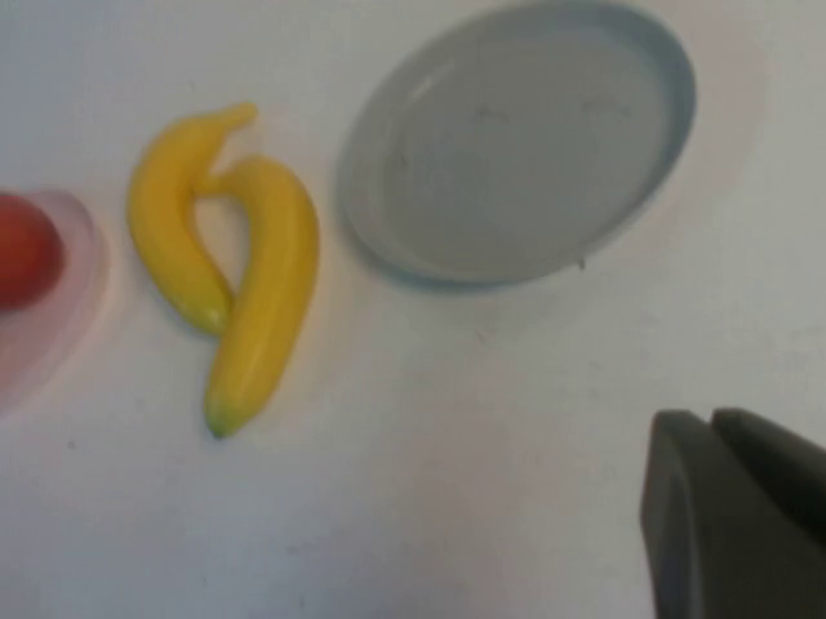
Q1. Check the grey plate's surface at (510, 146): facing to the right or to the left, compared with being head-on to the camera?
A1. To the left

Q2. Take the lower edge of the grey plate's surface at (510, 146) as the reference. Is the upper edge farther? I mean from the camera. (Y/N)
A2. Y

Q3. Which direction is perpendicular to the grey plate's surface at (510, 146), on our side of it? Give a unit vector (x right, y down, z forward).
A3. [-0.39, -0.48, -0.79]

